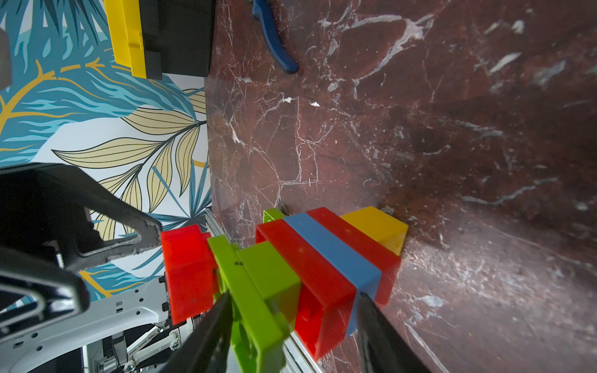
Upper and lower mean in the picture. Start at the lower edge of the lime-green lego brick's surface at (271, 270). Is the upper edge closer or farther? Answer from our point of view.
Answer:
Farther
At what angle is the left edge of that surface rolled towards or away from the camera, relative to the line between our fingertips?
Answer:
Towards by 6 degrees
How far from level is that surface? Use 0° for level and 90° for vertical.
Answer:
89 degrees
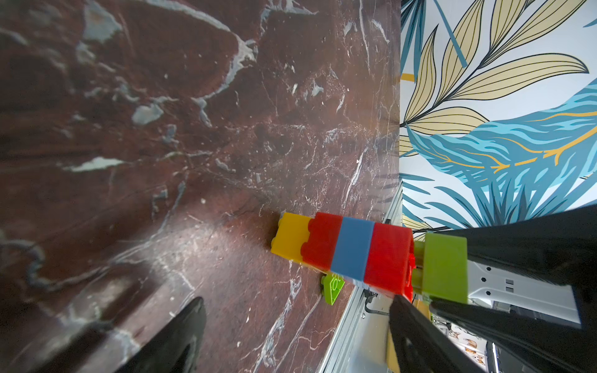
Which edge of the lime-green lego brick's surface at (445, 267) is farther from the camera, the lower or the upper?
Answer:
Upper
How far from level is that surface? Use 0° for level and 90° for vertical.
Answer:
80 degrees
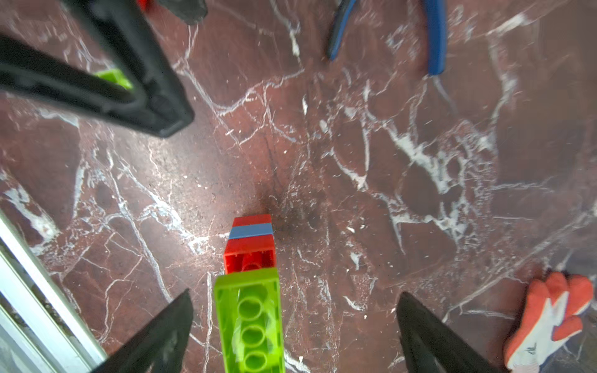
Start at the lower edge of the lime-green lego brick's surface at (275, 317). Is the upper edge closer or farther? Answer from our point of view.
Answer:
Closer
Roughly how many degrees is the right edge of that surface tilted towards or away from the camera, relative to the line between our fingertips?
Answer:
Away by 9 degrees
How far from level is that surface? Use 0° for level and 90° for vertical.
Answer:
0 degrees
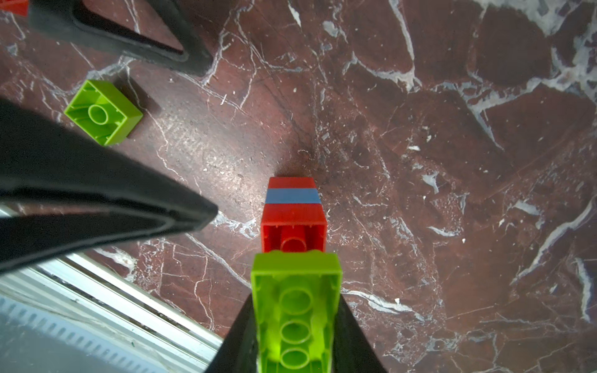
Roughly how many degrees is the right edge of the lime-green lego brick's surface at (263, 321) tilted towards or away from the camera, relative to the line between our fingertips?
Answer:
0 degrees
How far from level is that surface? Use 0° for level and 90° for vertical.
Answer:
3 degrees
